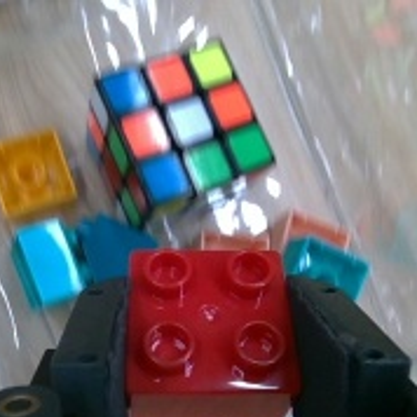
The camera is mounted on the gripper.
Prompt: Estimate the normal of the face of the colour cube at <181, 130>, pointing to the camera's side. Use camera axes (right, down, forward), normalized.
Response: x=0.29, y=-0.26, z=-0.92

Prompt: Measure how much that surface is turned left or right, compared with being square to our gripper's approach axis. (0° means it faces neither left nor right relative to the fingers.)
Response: 13° right

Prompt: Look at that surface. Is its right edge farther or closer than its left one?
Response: farther

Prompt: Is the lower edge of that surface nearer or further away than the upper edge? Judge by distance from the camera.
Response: nearer

